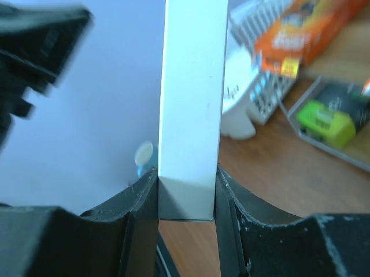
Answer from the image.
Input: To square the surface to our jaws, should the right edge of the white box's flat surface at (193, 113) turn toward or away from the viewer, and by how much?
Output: turn it 2 degrees toward the viewer
